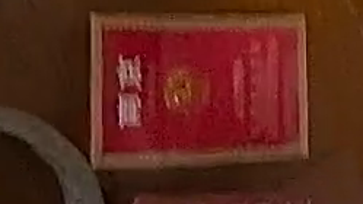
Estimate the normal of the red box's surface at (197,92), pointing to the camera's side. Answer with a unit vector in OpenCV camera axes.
(0.39, 0.02, -0.92)
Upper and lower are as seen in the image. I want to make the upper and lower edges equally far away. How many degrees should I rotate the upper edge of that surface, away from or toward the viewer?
0°
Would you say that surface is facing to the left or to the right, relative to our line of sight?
Right
